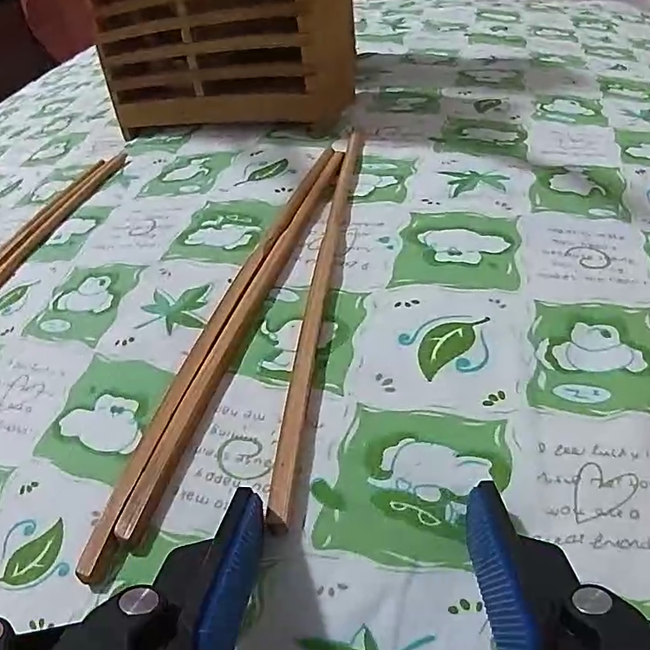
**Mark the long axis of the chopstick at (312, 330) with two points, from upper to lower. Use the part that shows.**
(357, 131) and (272, 531)

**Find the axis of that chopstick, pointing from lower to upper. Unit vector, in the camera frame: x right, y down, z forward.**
(0.14, -0.71, 0.69)

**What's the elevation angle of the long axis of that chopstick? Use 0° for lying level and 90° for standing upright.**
1 degree

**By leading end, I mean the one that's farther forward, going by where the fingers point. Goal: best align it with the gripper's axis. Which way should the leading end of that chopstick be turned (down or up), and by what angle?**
turn it down by 35 degrees

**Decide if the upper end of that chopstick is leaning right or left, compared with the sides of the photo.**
right

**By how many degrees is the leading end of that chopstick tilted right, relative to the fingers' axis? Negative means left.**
6

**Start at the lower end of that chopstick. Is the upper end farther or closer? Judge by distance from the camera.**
farther

